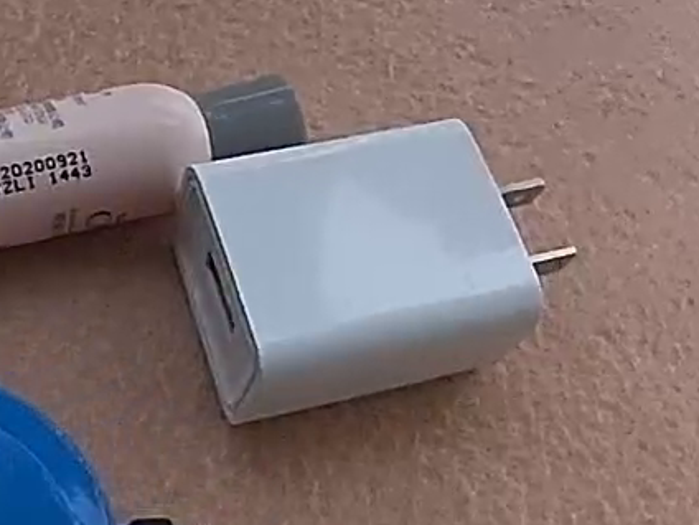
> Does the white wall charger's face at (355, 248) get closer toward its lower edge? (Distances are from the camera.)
yes
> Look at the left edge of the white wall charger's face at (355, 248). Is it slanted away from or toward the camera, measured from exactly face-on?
toward
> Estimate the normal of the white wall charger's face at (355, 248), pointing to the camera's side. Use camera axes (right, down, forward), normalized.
x=0.30, y=-0.47, z=-0.83
